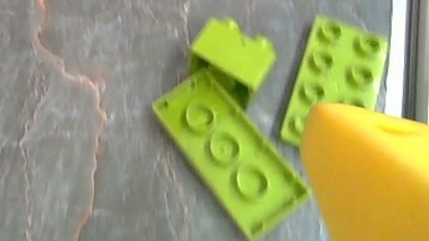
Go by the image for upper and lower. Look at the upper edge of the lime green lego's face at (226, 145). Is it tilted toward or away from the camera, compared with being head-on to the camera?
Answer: away
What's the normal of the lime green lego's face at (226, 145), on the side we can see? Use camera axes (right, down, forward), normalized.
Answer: [0.07, -0.24, -0.97]
